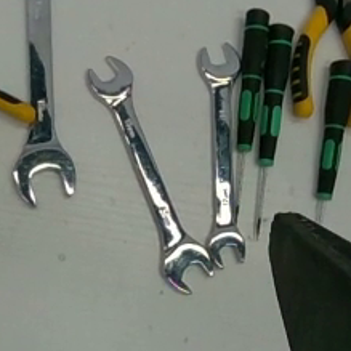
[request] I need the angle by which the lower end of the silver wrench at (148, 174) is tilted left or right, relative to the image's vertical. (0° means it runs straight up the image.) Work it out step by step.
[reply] Ends: lower (194, 291); upper (102, 59)
Result: right by 22 degrees
